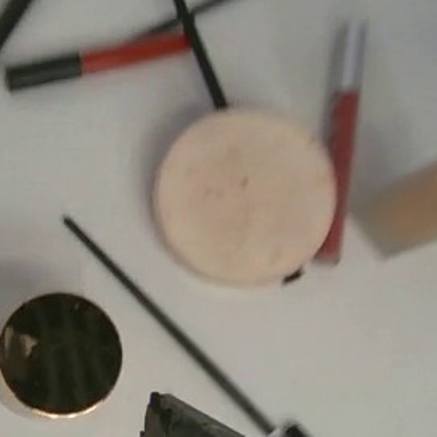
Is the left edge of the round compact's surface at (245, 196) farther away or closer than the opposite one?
closer
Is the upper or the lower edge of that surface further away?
the upper edge
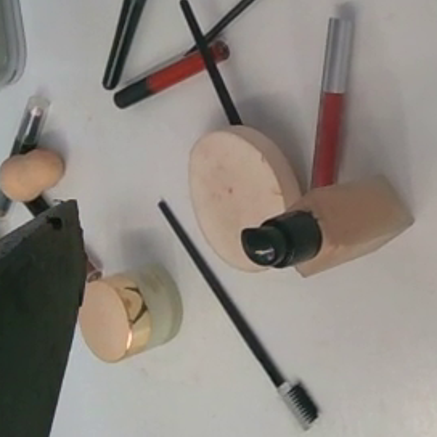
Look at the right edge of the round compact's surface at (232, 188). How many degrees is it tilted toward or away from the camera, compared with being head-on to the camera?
50° toward the camera
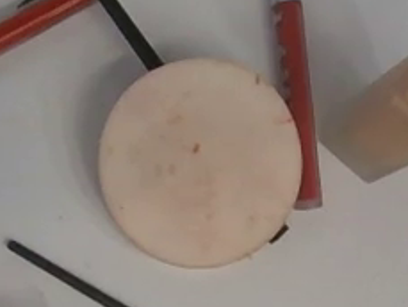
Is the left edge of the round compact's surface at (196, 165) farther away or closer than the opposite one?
closer
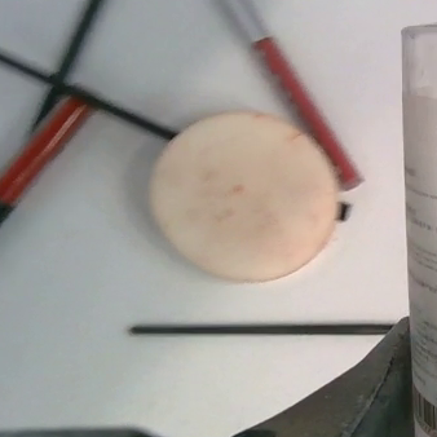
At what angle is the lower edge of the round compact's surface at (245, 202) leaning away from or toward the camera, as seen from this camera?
1° toward the camera
